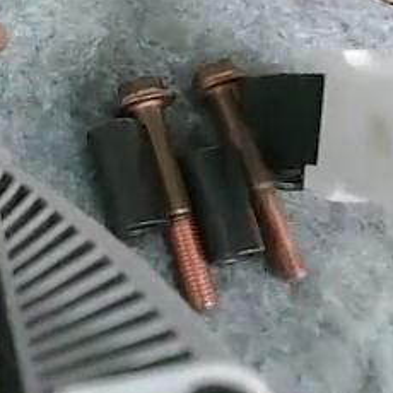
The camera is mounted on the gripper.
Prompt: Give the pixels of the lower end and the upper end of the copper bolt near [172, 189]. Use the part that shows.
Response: [205, 311] and [141, 77]

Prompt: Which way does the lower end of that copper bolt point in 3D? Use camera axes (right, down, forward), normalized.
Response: (0.24, 0.96, -0.13)

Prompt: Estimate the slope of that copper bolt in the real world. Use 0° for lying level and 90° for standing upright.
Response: 7 deg.

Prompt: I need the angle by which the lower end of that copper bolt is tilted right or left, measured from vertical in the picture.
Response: 15 deg right.

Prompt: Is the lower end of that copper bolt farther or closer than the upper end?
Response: Closer.

